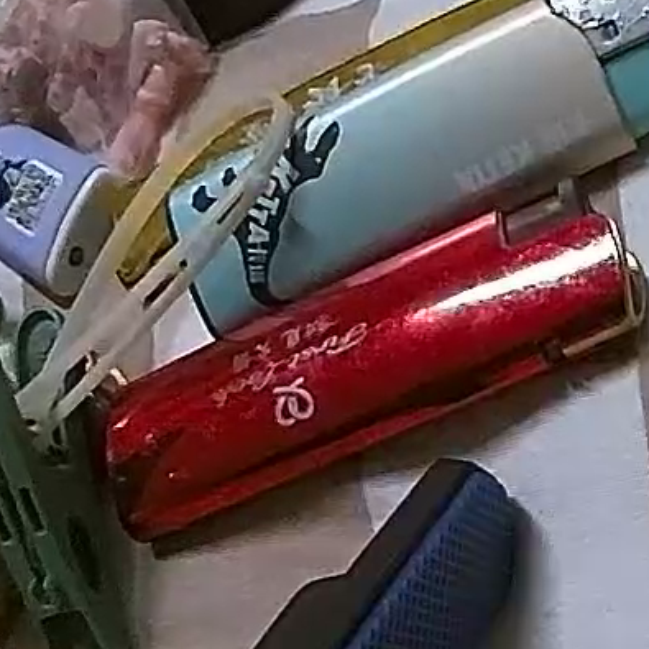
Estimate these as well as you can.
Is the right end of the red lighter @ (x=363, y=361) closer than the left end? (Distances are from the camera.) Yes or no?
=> yes
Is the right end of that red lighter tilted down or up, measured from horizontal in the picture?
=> up
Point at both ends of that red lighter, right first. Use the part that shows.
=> (x=631, y=247) and (x=103, y=475)
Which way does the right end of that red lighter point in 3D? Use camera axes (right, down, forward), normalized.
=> x=0.85, y=-0.36, z=-0.39
